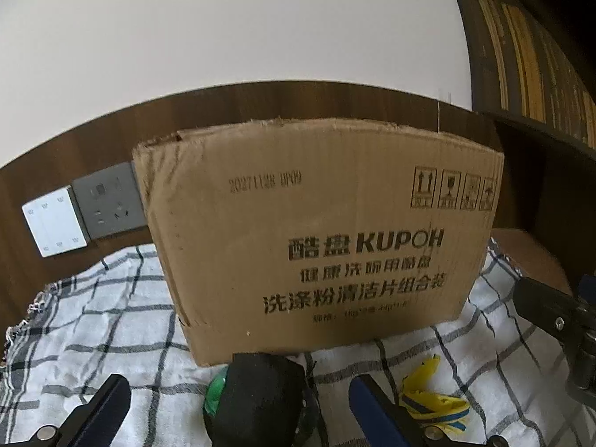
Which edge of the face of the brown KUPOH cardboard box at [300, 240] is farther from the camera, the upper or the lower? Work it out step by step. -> Normal (right, down, forward): x=0.24, y=0.39, z=-0.89
Result: Lower.
